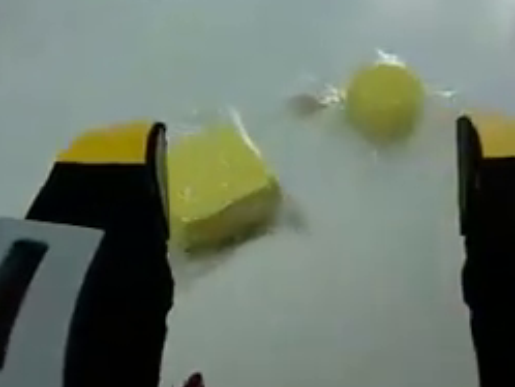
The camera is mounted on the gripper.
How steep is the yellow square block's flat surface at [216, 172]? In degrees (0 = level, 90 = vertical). 2 degrees
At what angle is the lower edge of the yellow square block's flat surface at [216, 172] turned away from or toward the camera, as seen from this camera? 41 degrees toward the camera
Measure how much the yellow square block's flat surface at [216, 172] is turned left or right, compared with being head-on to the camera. 8 degrees right
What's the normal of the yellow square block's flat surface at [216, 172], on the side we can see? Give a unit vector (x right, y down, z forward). [0.15, -0.62, -0.77]
